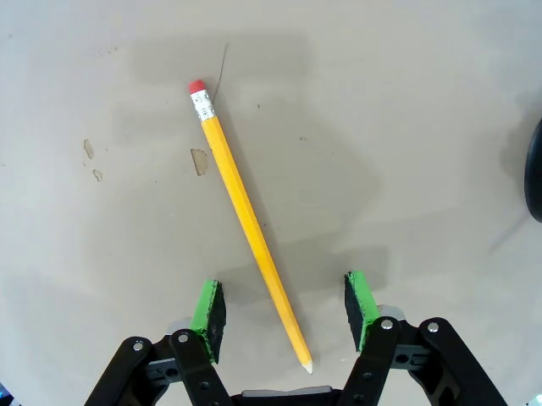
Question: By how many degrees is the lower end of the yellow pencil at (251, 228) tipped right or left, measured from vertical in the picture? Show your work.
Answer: Ends: lower (311, 373); upper (195, 81)
Result: 22° right.

